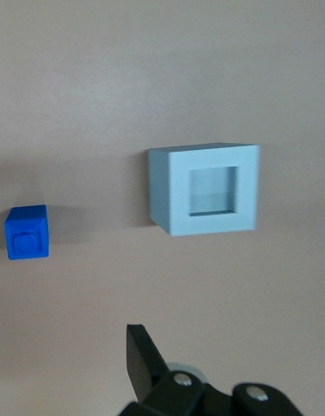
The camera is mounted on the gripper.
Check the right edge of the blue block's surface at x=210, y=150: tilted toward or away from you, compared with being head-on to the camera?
away
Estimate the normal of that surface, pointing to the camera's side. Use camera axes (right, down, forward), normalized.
[0.31, 0.20, -0.93]
